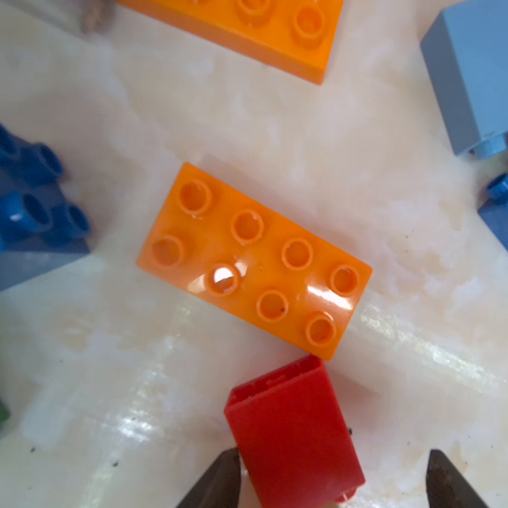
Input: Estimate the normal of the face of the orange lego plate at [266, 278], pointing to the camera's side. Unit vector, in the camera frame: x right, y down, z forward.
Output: x=-0.08, y=-0.02, z=-1.00
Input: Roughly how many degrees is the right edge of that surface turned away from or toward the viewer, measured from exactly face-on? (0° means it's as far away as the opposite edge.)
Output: 3 degrees toward.
